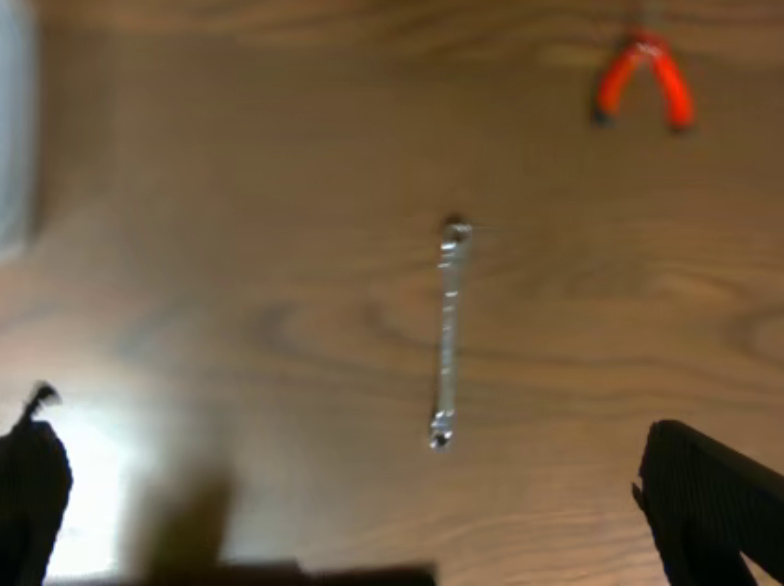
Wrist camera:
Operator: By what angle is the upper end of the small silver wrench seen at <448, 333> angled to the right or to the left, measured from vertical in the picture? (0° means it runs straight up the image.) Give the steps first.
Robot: Ends: upper <454, 220>; lower <442, 451>
Result: right by 3 degrees
